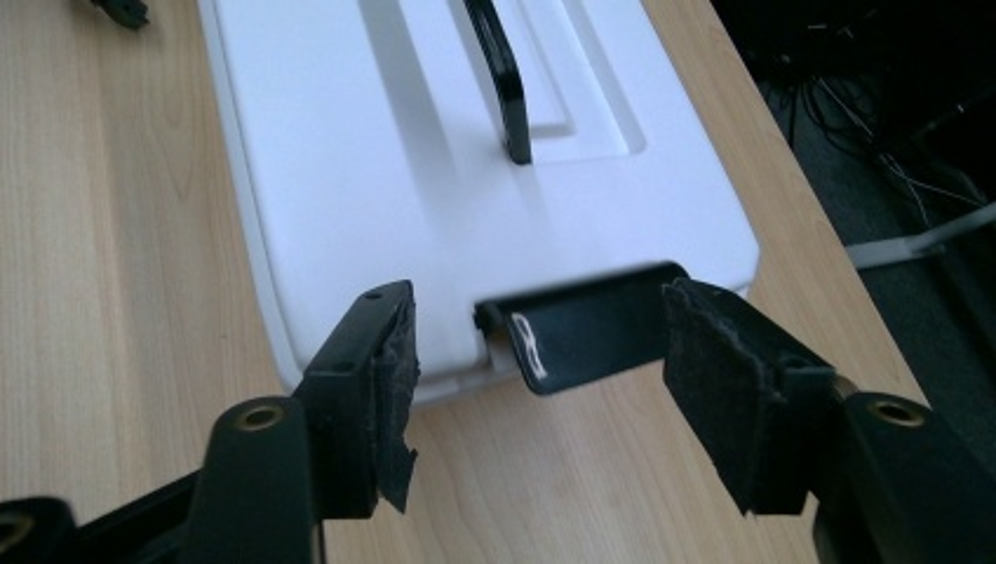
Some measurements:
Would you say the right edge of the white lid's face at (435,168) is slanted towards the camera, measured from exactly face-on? no
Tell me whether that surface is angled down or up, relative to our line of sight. up
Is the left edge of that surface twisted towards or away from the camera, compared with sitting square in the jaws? towards
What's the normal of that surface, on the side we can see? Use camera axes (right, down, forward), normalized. [0.28, -0.37, -0.88]
